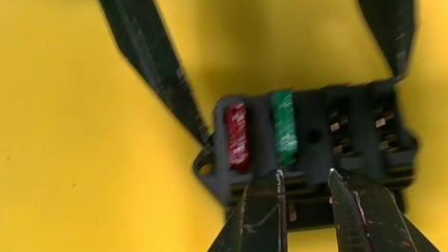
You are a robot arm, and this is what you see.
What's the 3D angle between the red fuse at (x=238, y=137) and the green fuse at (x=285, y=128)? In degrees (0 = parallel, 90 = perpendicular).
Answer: 4°
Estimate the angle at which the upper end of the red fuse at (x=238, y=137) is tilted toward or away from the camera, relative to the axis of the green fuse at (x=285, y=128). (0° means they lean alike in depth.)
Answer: toward the camera by 1°
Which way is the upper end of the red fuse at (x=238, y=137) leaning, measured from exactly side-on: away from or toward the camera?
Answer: away from the camera
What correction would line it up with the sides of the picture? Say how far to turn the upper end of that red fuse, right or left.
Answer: turn it right by 7°
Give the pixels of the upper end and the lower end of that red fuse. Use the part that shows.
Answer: (x=234, y=103) and (x=242, y=171)
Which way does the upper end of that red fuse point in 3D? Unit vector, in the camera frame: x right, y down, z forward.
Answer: x=-0.10, y=-0.94, z=0.31
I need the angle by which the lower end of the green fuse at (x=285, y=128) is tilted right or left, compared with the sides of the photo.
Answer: right by 5°
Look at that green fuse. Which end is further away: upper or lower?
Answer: the upper end
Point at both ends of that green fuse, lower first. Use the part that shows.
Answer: (x=288, y=165) and (x=281, y=91)
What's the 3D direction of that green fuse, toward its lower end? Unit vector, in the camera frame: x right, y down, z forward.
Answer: x=0.04, y=0.94, z=-0.34
